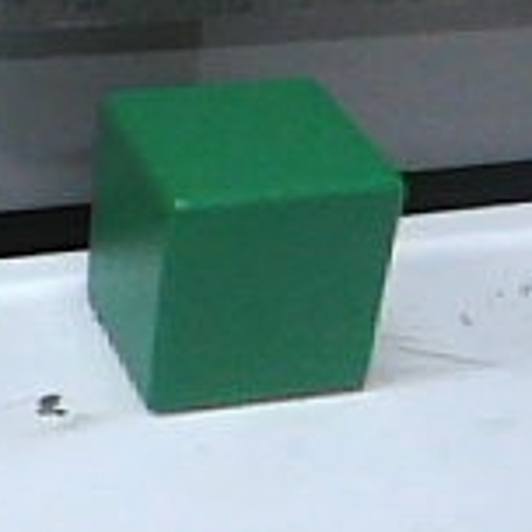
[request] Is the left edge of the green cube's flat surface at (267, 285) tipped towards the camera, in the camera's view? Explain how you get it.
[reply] Normal (right, down, forward): x=0.32, y=0.51, z=-0.80
Result: Yes
